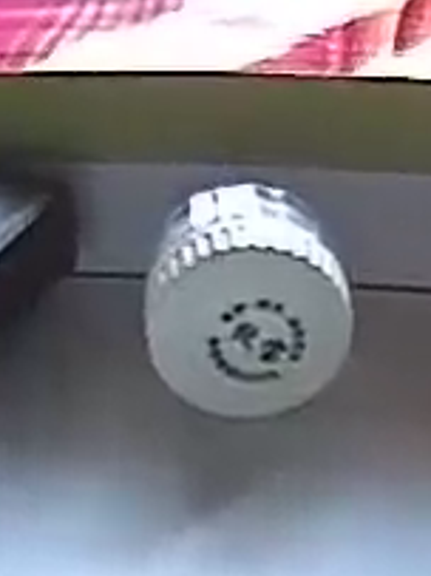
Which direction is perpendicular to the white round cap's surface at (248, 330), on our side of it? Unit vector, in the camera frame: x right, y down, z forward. [0.06, 0.45, -0.89]
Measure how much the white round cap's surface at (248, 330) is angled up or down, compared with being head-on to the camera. down by 29 deg
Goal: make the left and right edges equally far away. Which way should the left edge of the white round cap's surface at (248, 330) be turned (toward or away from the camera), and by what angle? turn it away from the camera by 5 deg
